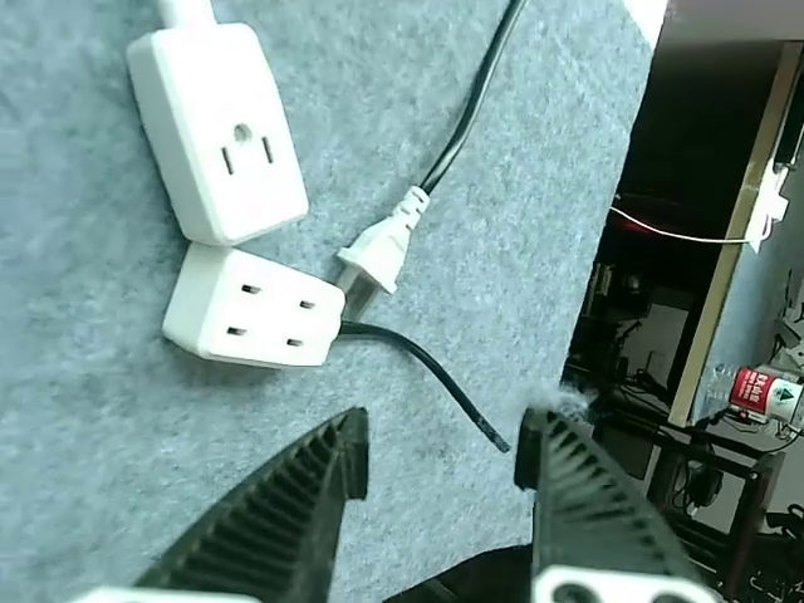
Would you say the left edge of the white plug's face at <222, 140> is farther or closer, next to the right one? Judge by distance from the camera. Closer.
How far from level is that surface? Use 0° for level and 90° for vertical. 5°.
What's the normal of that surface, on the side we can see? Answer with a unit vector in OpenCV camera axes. [0.73, 0.21, -0.65]
